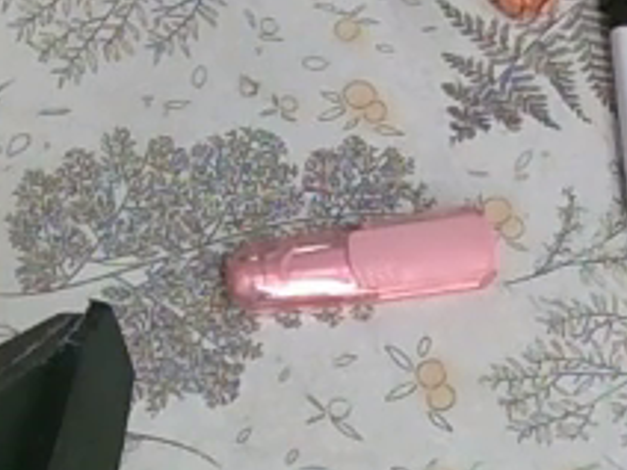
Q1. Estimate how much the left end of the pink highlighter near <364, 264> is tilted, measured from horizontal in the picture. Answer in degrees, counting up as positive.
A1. -7

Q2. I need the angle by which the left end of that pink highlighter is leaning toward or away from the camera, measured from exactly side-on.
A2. toward by 14°

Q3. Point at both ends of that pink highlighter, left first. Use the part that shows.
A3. <228, 281> and <498, 248>

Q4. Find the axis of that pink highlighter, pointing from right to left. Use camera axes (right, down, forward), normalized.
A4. x=-0.97, y=0.11, z=-0.20

